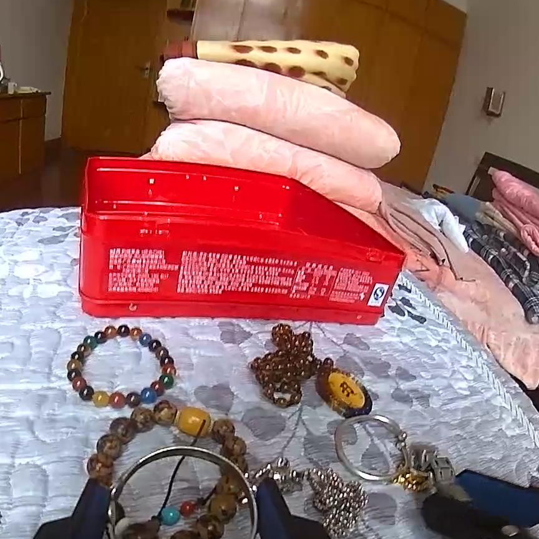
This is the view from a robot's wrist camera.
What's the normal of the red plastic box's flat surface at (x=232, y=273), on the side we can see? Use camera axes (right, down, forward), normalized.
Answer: [0.37, 0.44, -0.82]
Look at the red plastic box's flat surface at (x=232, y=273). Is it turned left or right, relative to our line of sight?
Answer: Right.
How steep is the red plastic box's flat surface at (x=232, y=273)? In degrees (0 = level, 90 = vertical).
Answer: 89 deg.
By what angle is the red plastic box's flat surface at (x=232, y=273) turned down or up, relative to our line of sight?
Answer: 28 deg down.
